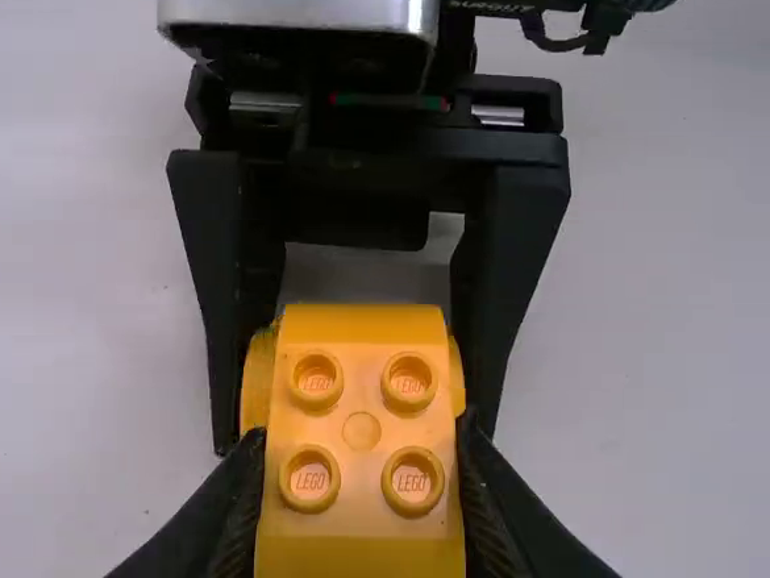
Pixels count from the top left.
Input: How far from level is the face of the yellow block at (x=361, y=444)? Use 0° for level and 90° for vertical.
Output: 8 degrees
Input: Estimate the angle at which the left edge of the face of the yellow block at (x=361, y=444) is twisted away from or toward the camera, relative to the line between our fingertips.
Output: toward by 2 degrees
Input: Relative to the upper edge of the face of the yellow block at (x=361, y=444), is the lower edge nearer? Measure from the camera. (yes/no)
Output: yes
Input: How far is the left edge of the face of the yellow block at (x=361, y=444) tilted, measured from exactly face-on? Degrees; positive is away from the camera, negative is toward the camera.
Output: -2
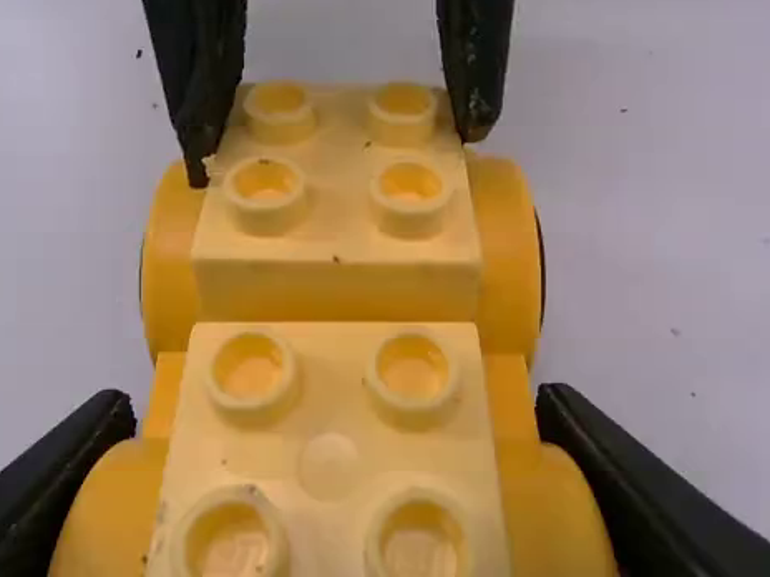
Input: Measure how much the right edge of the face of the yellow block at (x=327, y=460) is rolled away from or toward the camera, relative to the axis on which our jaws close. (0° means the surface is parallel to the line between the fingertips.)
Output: 0 degrees
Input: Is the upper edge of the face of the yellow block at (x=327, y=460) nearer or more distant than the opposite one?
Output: more distant
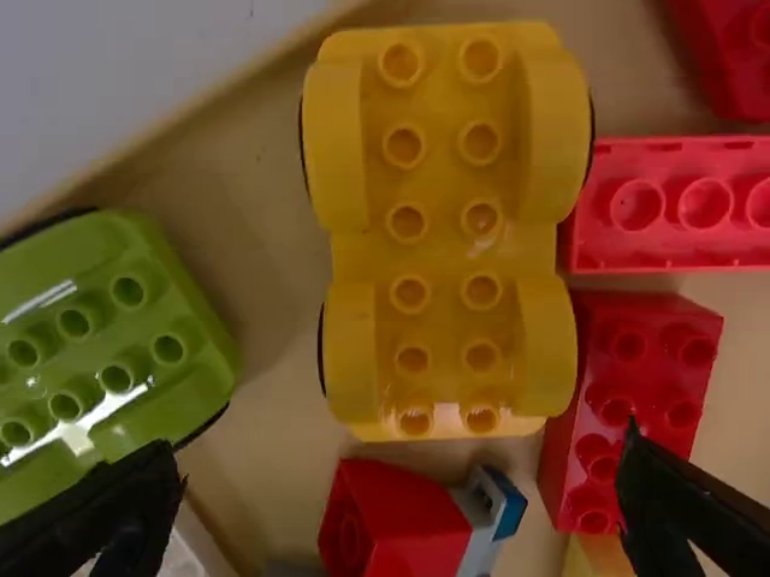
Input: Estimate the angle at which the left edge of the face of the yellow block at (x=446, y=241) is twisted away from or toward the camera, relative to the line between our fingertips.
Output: away by 2 degrees
